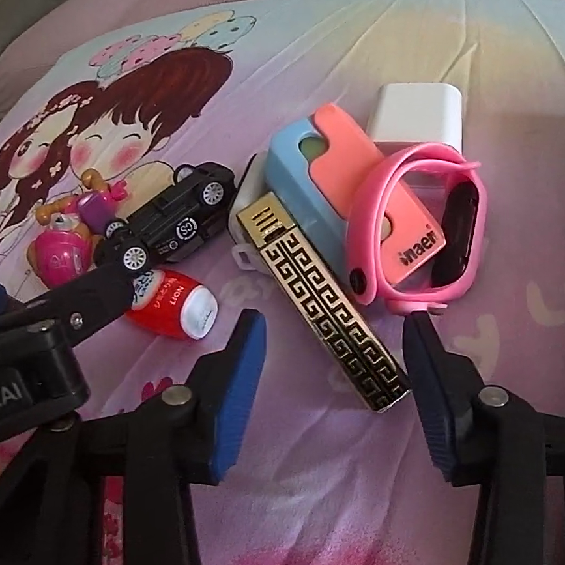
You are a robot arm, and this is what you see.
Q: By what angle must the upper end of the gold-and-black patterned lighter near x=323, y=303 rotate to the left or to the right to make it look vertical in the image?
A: turn it right by 36 degrees
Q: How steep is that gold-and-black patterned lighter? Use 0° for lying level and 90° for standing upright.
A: 20 degrees
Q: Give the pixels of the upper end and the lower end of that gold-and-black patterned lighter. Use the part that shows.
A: x=252, y=203 and x=397, y=401
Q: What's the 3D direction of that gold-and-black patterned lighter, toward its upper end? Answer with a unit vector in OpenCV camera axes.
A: (-0.55, -0.80, 0.22)
